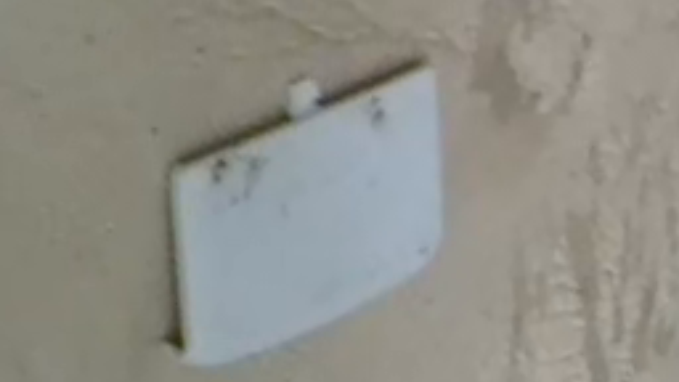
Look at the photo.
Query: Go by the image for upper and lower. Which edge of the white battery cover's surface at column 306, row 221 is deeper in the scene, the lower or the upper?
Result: Lower.
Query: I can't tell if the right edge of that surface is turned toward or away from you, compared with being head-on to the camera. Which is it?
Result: Away.
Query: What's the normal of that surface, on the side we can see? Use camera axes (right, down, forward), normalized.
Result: (0.71, 0.41, -0.58)
